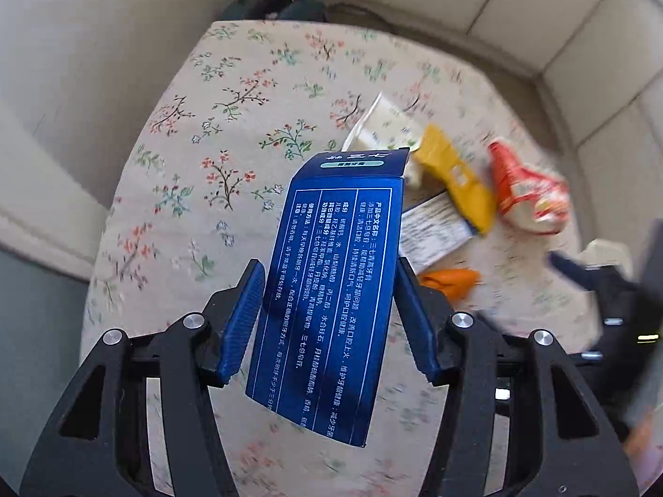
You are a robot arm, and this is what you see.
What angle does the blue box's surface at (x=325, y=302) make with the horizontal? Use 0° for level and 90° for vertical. 35°
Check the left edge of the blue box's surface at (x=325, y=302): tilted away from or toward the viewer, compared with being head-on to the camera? away
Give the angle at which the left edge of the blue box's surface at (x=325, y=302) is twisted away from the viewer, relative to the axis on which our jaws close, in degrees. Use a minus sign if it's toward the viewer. 24
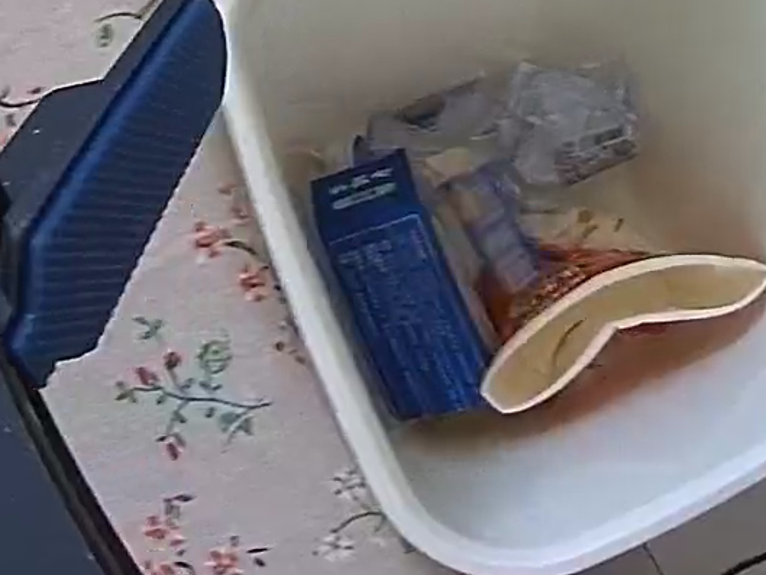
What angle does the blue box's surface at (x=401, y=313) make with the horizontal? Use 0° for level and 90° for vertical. 19°
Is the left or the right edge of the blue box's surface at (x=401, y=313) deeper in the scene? left
